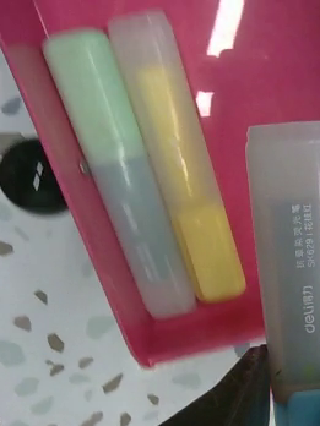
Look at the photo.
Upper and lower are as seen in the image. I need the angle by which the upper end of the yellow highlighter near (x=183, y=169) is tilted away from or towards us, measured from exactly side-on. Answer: towards us by 5 degrees
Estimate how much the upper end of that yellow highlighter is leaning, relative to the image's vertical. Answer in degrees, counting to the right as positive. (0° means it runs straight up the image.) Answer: -17
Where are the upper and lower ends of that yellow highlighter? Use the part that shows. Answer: (x=137, y=13) and (x=222, y=300)
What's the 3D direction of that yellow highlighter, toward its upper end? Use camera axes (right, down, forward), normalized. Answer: x=-0.28, y=-0.95, z=-0.15
